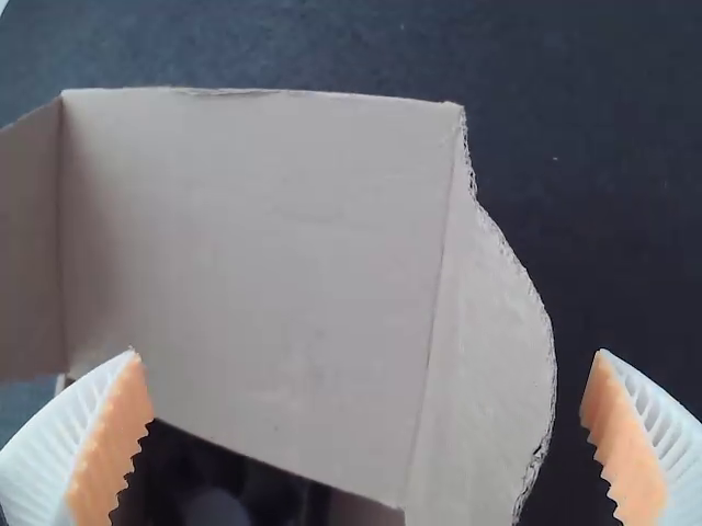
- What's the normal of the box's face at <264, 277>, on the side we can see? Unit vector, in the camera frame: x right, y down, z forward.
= x=-0.37, y=0.16, z=-0.91
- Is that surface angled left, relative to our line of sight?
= Yes
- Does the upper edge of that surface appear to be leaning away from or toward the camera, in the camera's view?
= Toward
